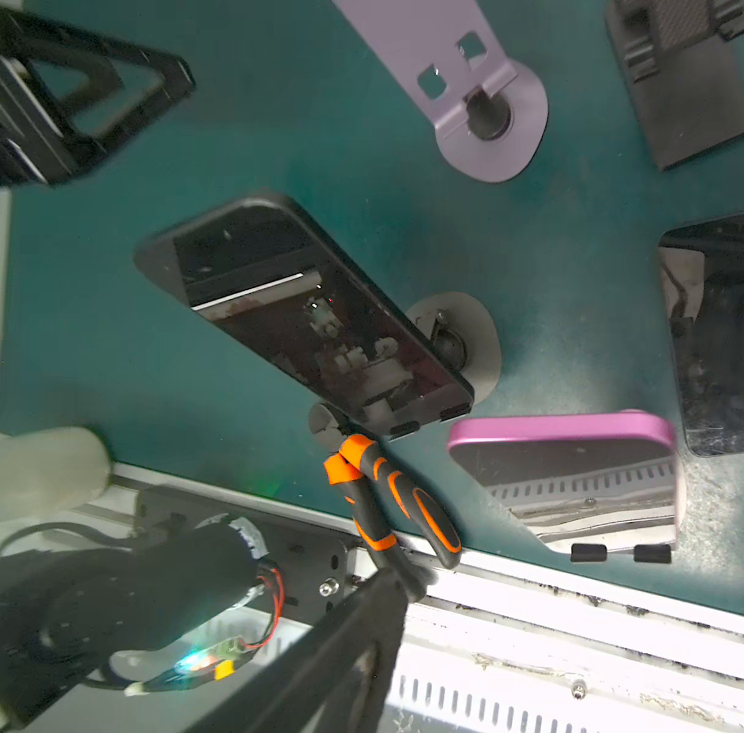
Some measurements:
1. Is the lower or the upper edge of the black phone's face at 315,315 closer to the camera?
the upper edge
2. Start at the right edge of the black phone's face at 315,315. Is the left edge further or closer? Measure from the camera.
further
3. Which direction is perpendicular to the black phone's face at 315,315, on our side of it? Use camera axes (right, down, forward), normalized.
x=-0.16, y=0.77, z=-0.62
